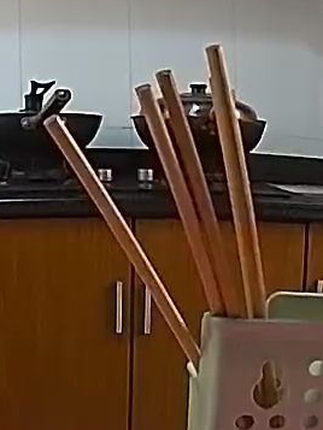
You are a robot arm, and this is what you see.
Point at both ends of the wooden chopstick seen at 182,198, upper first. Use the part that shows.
142,84 and 218,314
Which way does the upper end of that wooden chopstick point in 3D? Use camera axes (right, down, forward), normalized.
[-0.29, -0.85, -0.44]
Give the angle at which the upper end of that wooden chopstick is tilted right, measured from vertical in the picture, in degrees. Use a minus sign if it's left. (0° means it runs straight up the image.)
-18
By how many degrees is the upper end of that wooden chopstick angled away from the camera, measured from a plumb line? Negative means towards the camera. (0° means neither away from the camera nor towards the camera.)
-23
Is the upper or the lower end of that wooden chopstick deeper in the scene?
Lower.
